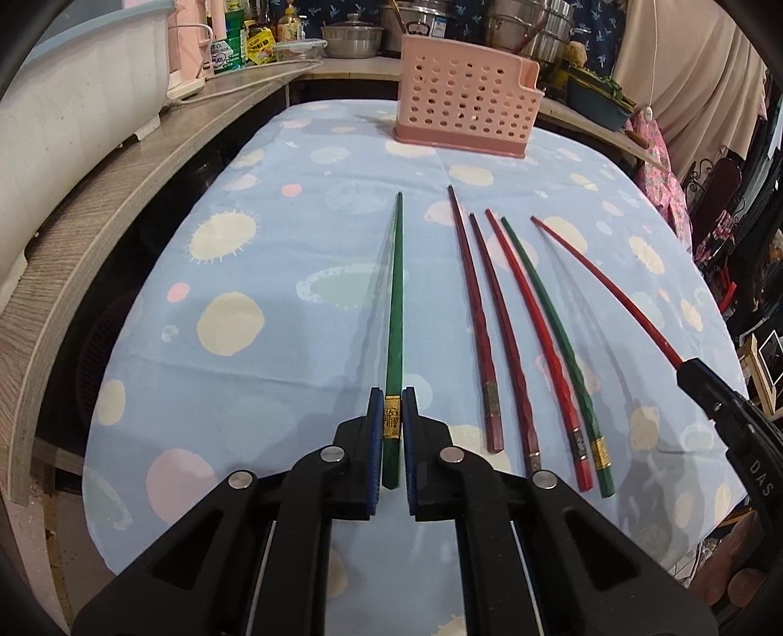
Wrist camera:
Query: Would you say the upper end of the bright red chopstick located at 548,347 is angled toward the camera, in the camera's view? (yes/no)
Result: no
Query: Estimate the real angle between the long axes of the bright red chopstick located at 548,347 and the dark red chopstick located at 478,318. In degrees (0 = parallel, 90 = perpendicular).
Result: 6 deg
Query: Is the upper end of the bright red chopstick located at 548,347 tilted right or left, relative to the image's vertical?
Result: left
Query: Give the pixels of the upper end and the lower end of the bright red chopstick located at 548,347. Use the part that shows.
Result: 487,210 and 586,490
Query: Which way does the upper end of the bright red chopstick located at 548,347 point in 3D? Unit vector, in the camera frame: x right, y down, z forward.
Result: x=-0.10, y=-0.83, z=0.54
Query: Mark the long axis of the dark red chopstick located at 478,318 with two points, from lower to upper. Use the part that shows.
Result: 496,452 and 449,185
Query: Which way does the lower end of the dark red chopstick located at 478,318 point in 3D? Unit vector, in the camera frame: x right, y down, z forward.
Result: x=-0.01, y=0.83, z=-0.56
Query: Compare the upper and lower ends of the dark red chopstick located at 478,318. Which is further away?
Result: upper
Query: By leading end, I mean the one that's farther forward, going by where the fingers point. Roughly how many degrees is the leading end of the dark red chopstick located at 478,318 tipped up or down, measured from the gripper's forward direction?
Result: 41 deg up
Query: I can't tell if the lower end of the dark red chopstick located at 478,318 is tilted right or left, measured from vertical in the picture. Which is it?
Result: right
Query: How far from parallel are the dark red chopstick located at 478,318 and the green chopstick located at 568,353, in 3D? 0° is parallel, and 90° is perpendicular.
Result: 8 deg
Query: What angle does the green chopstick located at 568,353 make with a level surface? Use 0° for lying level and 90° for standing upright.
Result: 0 deg
